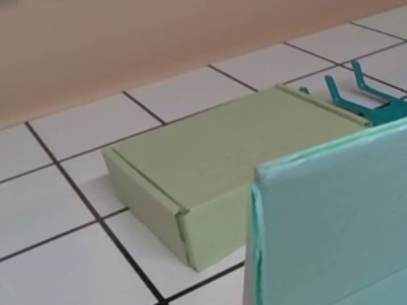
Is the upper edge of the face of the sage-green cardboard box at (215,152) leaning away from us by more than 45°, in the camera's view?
yep
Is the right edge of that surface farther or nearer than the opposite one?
nearer
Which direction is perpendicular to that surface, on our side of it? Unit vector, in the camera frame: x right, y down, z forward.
(-0.12, -0.87, -0.48)
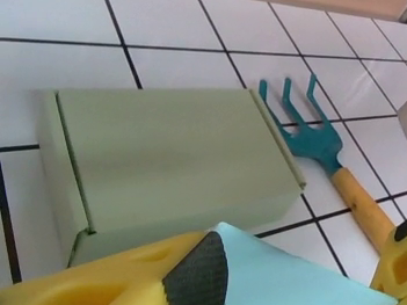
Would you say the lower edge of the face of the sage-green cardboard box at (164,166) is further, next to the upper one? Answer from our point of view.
nope
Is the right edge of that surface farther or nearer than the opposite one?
farther
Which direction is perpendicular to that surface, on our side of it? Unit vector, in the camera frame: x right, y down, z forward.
(0.33, -0.59, -0.74)
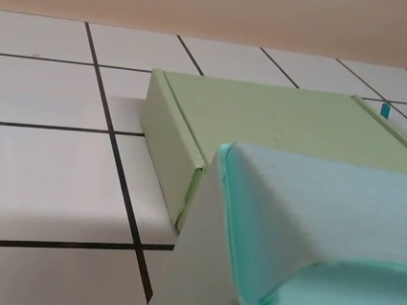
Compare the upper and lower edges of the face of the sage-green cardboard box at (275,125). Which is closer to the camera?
the lower edge
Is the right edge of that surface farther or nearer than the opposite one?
farther
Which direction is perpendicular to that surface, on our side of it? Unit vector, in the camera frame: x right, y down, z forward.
(0.33, -0.79, -0.52)
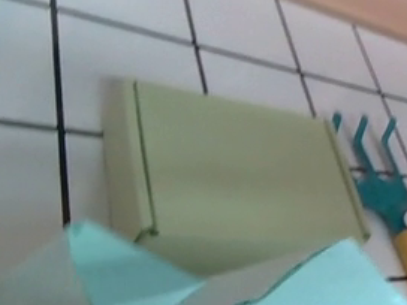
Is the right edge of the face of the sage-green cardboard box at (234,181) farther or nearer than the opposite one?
farther
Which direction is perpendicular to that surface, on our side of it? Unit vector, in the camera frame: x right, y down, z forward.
(0.44, -0.55, -0.71)
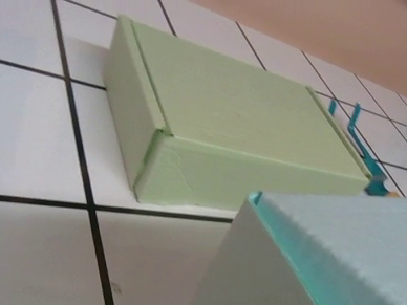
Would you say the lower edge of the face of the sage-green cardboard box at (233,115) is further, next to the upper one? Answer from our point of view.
nope
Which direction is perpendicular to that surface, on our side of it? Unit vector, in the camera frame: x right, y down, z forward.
(0.45, -0.72, -0.53)
